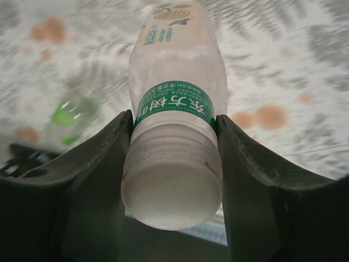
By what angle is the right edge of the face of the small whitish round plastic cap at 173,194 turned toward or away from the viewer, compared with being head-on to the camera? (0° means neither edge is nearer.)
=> toward by 2°
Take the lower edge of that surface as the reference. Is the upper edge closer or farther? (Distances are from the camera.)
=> closer
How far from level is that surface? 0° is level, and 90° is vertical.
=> 22°
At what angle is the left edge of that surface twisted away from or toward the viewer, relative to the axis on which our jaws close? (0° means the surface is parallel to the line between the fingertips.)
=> 0°
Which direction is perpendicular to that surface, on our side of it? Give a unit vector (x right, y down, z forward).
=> [-0.02, 0.48, -0.88]
